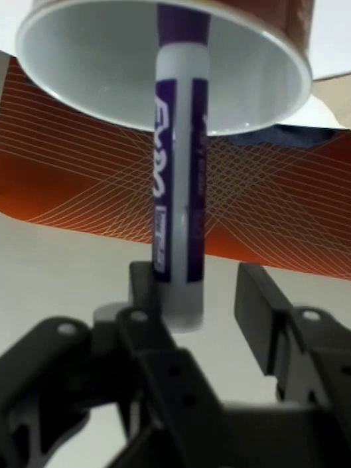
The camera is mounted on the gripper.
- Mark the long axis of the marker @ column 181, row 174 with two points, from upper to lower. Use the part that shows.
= column 184, row 2 and column 177, row 331
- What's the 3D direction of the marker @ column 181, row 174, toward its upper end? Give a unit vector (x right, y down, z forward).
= x=0.02, y=-1.00, z=0.00
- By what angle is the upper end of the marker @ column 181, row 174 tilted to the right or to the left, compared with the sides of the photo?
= Right by 1 degree
